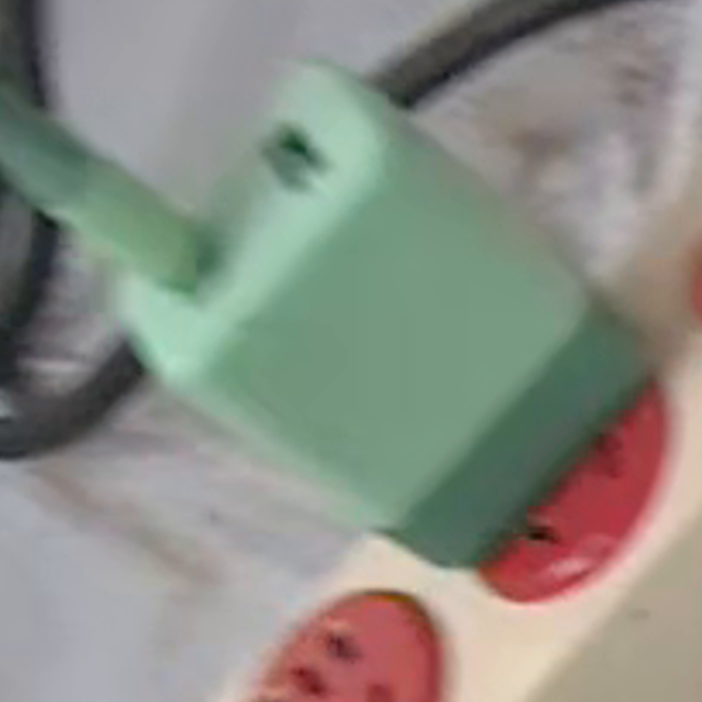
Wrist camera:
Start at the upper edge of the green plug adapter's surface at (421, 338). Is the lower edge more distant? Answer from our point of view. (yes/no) yes
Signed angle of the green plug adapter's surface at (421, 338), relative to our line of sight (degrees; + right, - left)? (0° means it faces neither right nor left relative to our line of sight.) 19
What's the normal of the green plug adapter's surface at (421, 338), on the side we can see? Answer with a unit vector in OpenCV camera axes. x=0.27, y=0.45, z=-0.85
